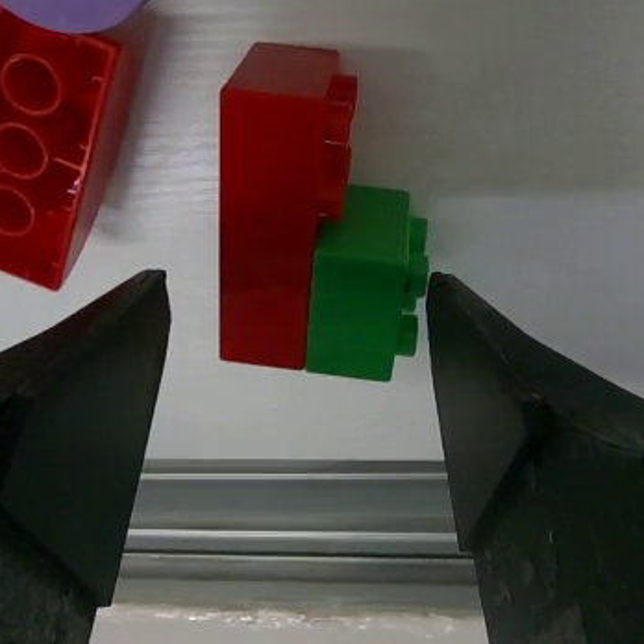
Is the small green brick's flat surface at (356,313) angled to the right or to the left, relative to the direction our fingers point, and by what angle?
left by 7 degrees
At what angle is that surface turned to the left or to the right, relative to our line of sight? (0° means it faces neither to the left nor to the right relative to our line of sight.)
left by 6 degrees
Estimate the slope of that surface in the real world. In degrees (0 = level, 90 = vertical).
0 degrees
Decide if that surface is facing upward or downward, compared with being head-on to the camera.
down
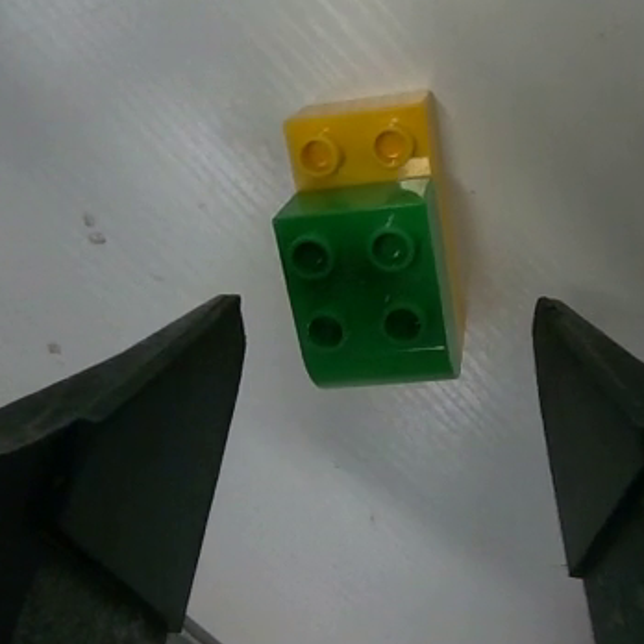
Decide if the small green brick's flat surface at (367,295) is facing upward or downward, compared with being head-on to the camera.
down
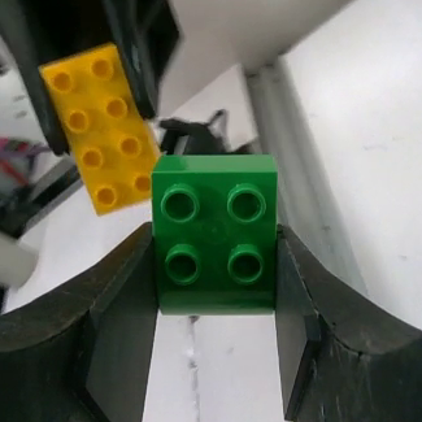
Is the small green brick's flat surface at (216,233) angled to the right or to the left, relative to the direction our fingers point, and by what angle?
left by 1 degree
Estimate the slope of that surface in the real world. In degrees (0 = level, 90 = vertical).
63 degrees
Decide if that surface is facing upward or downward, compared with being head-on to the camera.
down
